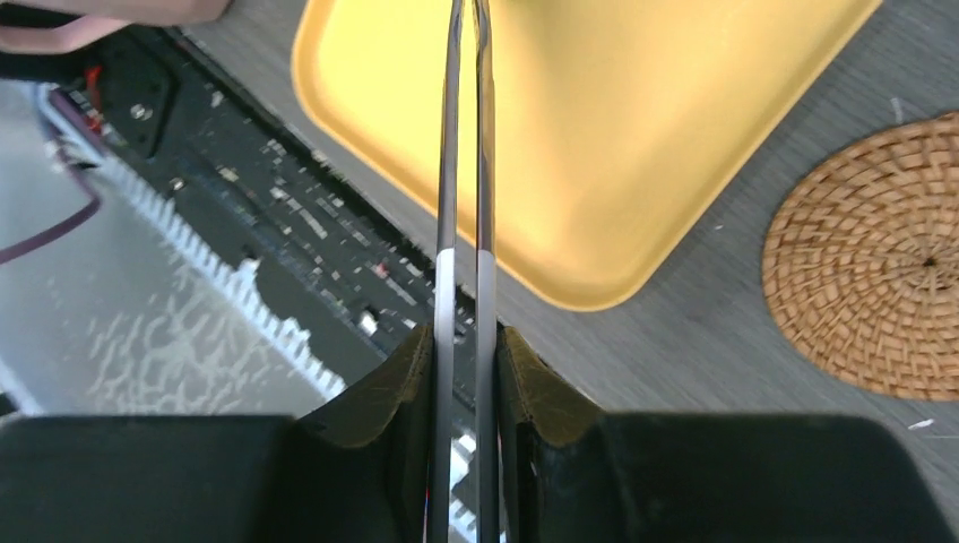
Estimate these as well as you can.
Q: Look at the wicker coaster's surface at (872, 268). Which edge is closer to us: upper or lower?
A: the upper edge
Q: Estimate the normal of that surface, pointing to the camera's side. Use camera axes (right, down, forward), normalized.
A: x=-0.43, y=0.23, z=-0.87
